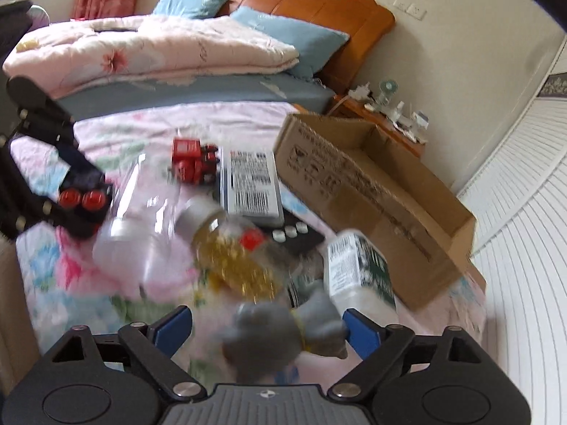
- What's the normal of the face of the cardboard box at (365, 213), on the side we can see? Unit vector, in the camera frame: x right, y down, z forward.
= [-0.65, 0.26, -0.72]
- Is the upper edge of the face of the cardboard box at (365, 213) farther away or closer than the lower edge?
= Closer.
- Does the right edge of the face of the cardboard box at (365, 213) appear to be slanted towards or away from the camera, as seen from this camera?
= Towards the camera.
